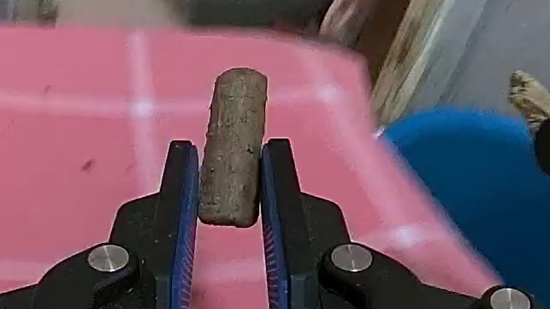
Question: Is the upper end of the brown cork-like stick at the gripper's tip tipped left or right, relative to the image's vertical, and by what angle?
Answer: 7 degrees right

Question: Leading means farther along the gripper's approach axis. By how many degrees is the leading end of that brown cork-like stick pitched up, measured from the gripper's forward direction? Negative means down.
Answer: 20

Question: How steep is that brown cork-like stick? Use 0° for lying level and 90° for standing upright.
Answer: 5 degrees

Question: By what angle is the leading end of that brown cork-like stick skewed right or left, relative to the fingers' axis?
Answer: 7 degrees right

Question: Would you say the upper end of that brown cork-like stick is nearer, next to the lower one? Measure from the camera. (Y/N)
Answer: N

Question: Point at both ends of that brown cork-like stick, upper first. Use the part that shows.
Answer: 243,67 and 225,226

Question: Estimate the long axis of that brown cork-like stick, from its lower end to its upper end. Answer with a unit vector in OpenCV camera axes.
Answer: x=0.03, y=-0.76, z=0.65

